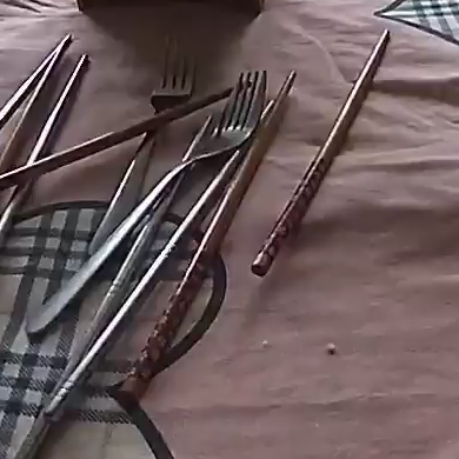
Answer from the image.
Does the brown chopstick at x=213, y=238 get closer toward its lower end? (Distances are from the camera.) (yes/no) Yes
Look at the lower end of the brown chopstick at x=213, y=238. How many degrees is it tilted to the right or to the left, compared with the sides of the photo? To the left by 27°
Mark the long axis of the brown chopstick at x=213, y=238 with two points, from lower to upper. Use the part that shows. x=127, y=399 and x=294, y=72
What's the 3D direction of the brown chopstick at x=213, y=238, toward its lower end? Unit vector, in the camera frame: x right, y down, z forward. x=-0.33, y=0.69, z=-0.65
